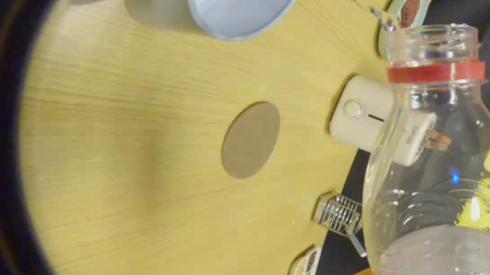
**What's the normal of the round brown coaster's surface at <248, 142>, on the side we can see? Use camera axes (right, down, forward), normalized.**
x=0.71, y=0.38, z=-0.59

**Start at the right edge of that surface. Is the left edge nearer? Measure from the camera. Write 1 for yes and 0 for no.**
1

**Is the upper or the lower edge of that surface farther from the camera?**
Lower

